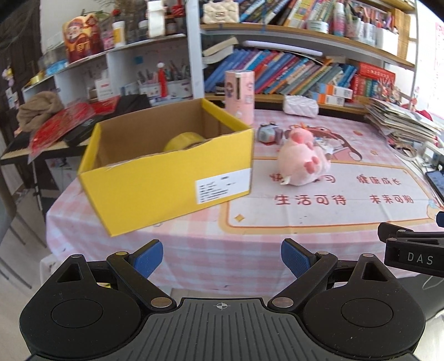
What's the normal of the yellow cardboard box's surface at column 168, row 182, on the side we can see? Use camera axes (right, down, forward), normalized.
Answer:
x=0.41, y=0.55, z=-0.73
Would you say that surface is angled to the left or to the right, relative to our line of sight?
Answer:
Right.
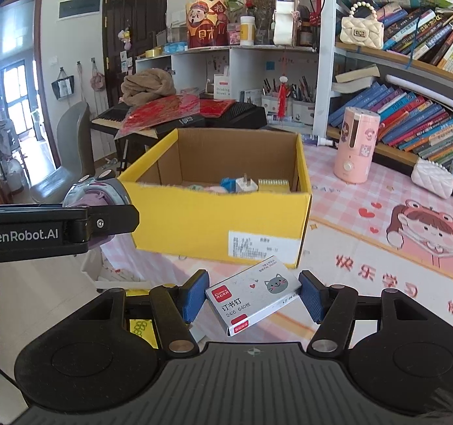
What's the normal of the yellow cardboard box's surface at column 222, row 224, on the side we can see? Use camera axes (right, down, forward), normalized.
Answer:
x=-0.19, y=0.60, z=-0.78
